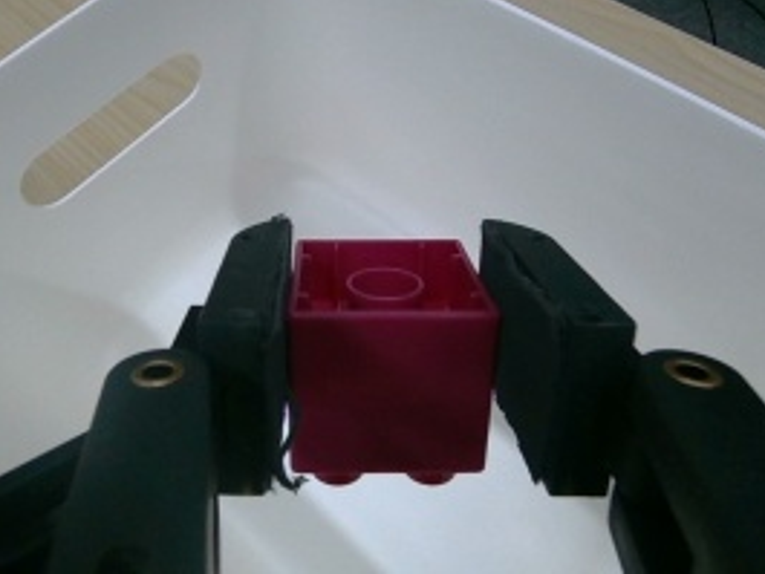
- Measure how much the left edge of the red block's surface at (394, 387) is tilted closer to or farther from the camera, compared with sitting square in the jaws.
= closer by 1°
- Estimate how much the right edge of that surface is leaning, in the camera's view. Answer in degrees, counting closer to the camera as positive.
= -8
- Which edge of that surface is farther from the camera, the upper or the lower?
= lower
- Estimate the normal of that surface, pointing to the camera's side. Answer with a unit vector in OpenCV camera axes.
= x=0.11, y=0.35, z=-0.93
